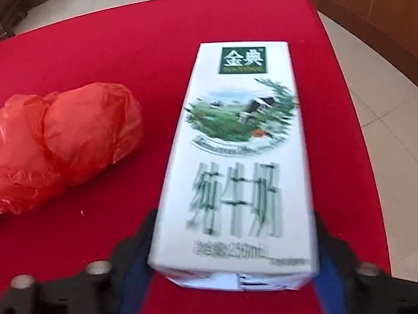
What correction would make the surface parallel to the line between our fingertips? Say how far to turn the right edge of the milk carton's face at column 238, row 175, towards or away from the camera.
Turn it 3 degrees away from the camera.

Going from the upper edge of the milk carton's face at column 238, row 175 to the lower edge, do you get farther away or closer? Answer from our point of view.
Closer.

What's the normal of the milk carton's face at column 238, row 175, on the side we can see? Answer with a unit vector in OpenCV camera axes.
(-0.12, -0.57, -0.81)

